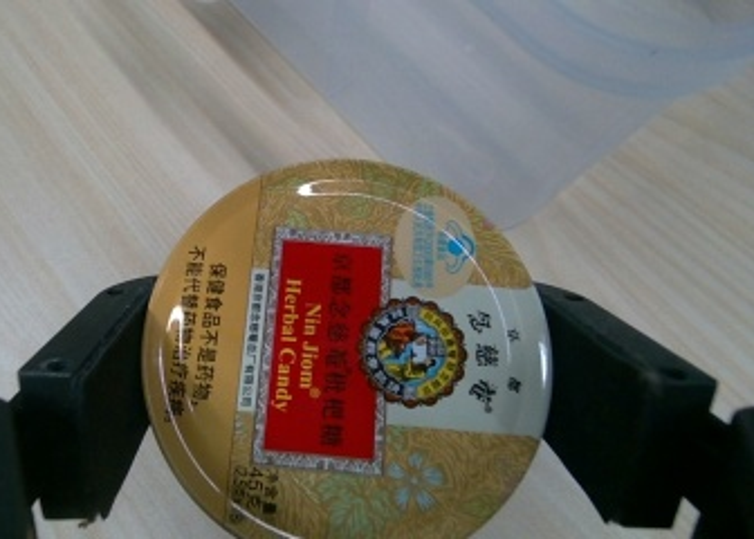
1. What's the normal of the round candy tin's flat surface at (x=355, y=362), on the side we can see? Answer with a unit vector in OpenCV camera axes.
(0.15, -0.26, -0.95)
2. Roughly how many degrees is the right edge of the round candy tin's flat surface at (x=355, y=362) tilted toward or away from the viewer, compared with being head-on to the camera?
7° away from the viewer.
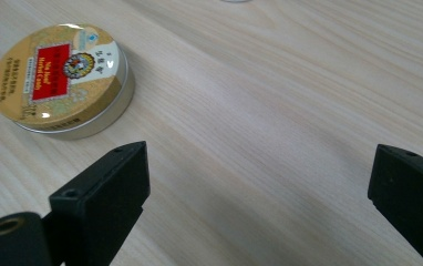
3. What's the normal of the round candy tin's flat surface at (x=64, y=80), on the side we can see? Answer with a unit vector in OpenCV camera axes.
(-0.10, -0.40, -0.91)
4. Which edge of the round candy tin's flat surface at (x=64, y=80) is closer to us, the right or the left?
The right edge.
